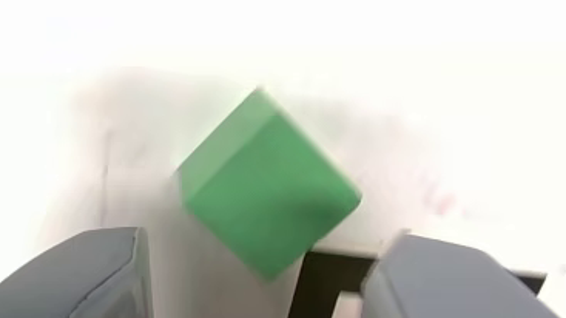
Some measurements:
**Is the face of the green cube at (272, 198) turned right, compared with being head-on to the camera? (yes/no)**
Yes

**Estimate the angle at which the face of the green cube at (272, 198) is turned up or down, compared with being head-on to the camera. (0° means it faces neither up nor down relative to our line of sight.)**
Down by 16°

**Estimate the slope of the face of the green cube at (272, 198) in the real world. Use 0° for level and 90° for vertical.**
5°

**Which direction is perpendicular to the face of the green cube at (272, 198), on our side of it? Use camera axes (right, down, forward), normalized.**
(0.16, 0.21, -0.97)

